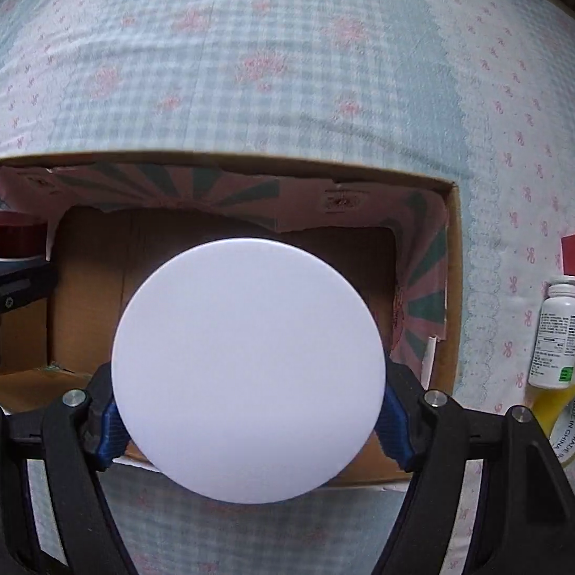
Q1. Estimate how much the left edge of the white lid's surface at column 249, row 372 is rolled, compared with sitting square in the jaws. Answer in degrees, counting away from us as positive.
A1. 1

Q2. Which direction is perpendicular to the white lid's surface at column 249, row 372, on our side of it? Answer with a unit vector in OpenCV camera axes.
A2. (0.09, -0.10, -0.99)

